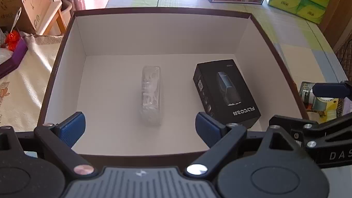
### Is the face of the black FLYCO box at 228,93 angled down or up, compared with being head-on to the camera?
up

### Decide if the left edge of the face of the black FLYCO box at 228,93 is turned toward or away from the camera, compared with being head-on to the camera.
toward the camera

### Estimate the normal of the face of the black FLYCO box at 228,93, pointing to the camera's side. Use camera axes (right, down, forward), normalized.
[0.14, -0.50, -0.85]

